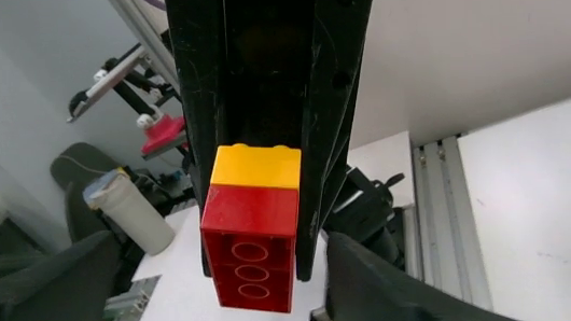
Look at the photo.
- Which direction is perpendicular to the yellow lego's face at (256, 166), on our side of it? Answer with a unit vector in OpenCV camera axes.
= (0.04, -0.65, -0.76)
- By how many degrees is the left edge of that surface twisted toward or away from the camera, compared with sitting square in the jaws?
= 3 degrees away.
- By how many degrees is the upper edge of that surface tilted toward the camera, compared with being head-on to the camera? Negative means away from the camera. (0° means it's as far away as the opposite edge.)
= -40
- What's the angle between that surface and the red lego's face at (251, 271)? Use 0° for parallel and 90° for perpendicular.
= 82 degrees.
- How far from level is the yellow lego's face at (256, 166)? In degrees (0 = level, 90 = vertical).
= 36 degrees.
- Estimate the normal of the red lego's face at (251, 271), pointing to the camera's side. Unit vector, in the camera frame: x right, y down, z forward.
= (-0.03, 0.66, -0.75)
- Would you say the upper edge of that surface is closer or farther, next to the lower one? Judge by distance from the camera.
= Closer.
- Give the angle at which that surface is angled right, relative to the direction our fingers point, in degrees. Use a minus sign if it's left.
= -6
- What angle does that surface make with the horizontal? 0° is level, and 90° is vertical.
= 81 degrees.
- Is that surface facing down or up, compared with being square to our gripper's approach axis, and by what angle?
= 4 degrees up.
